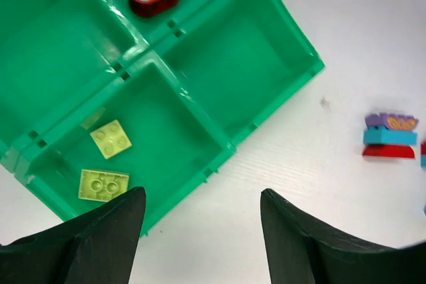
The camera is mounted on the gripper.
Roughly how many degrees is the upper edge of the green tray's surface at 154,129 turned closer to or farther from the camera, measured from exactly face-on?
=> Farther from the camera by 4°.
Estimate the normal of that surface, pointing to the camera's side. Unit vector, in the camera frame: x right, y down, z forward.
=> [0.26, -0.02, -0.97]
